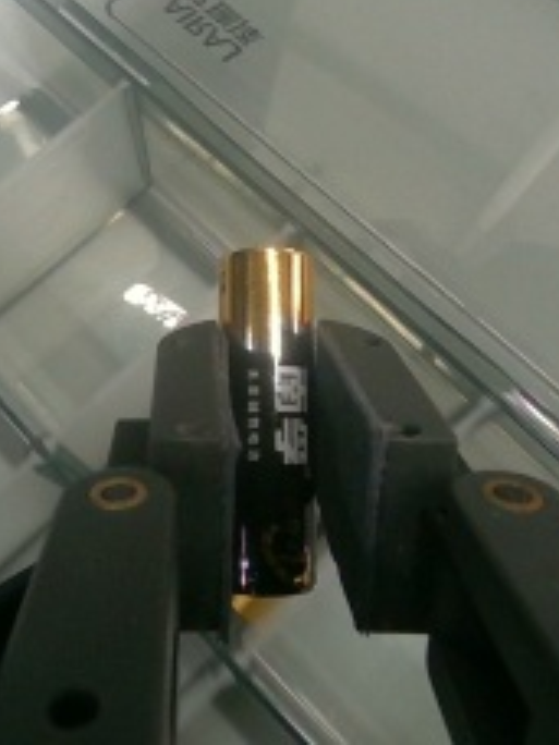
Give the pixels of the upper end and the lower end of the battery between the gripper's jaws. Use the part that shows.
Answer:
column 269, row 248 and column 280, row 606
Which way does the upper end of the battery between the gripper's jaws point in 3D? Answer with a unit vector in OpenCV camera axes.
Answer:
[-0.03, -0.98, 0.21]
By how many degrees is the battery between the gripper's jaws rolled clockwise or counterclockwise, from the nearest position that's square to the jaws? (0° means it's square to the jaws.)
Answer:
counterclockwise by 1°
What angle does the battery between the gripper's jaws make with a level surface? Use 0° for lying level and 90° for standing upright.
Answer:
4°
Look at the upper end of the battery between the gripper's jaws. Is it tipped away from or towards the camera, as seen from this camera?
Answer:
away
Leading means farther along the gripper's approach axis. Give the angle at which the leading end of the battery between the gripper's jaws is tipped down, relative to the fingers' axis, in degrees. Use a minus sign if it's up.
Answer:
-58
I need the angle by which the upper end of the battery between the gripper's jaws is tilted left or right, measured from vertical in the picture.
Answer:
left by 2°
